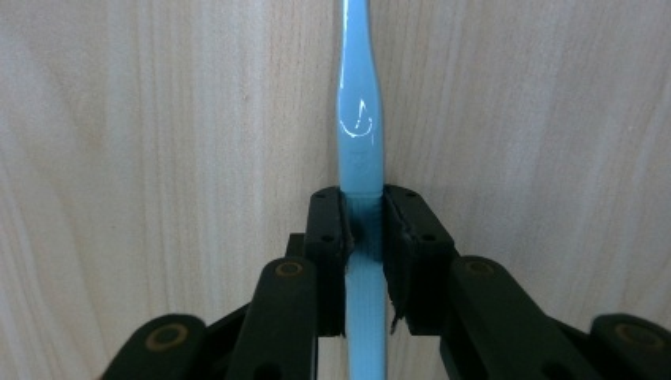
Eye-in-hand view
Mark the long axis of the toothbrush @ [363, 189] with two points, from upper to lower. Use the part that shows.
[352, 0] and [374, 379]
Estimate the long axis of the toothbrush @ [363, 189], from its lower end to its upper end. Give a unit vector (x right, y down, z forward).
(-0.08, -0.96, -0.25)
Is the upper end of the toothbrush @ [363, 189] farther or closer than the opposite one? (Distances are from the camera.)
Closer
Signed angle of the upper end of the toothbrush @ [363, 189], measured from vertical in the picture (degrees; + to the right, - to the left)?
-3
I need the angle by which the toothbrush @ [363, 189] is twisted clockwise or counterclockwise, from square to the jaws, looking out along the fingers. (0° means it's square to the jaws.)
4° counterclockwise
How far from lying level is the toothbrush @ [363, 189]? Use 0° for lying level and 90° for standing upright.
3°
